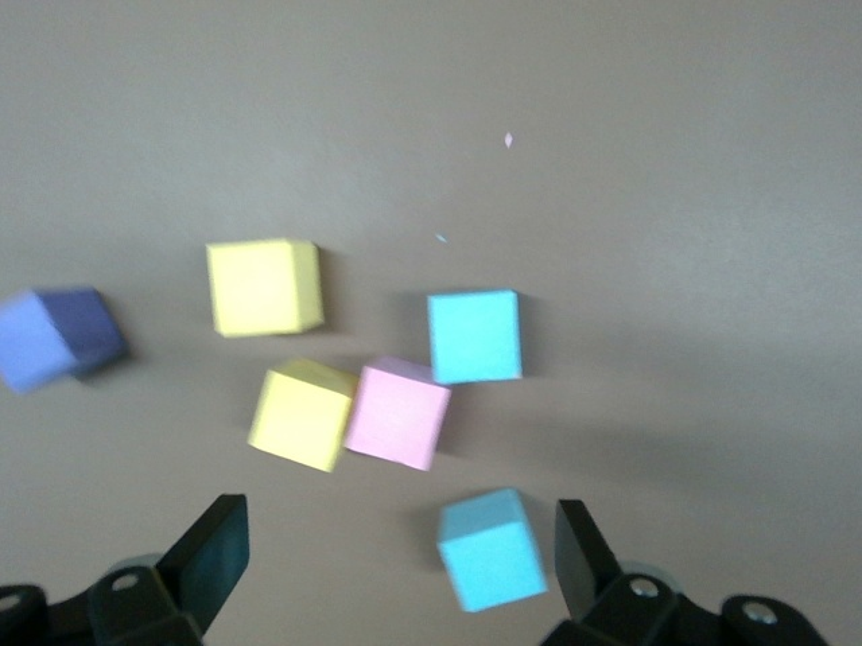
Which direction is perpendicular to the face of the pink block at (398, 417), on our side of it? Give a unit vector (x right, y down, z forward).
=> [-0.08, 0.12, -0.99]
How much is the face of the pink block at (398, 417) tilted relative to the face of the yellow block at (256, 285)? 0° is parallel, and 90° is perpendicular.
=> 1°.
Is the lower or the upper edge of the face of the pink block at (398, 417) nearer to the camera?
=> Upper.
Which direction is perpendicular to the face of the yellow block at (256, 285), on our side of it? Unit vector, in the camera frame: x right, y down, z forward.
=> [-0.07, 0.11, -0.99]
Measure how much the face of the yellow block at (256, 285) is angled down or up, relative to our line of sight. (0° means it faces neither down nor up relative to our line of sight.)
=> Down by 3°.
